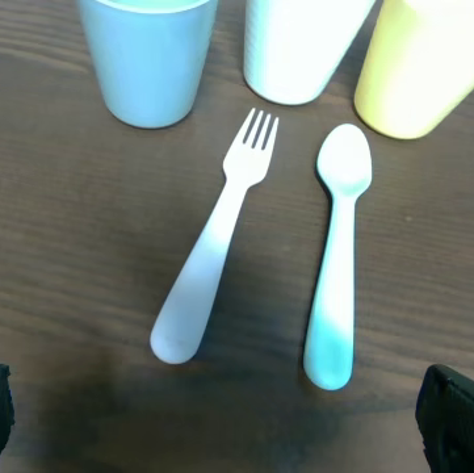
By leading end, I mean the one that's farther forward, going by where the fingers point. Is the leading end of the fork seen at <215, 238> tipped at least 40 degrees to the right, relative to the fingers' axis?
nope
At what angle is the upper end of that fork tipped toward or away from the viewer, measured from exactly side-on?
36 degrees away
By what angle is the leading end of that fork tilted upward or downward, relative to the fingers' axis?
30 degrees up
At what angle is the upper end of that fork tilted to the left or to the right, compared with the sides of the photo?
21 degrees right
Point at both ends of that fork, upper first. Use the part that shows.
<264, 112> and <167, 362>
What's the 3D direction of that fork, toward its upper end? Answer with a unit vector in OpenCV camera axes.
x=0.28, y=-0.78, z=0.55
